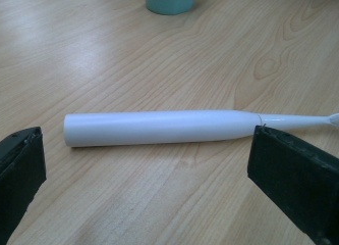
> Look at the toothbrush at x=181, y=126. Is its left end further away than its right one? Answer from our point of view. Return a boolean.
false
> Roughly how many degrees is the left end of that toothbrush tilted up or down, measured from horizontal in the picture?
down by 3 degrees
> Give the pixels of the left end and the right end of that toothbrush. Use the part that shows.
x=64, y=132 and x=338, y=119
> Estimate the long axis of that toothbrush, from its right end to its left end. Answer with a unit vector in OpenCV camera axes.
x=-0.98, y=0.05, z=-0.20
